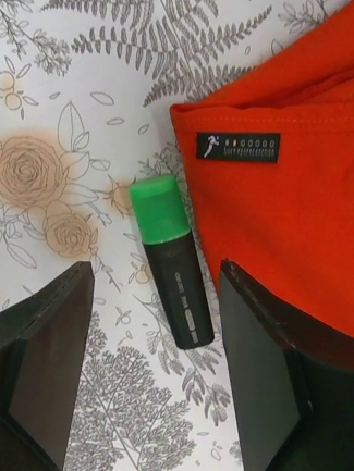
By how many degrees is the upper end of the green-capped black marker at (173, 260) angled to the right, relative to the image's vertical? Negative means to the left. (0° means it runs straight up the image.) -16
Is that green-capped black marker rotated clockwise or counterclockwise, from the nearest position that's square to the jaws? Counterclockwise
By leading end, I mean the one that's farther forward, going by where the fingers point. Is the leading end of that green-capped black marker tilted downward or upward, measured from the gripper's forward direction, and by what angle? 61 degrees upward
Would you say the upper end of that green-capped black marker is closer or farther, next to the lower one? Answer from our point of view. Closer
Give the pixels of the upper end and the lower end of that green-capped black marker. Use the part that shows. (150, 178) and (197, 347)
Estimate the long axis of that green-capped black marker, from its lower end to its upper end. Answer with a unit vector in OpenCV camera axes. x=-0.24, y=-0.89, z=-0.40
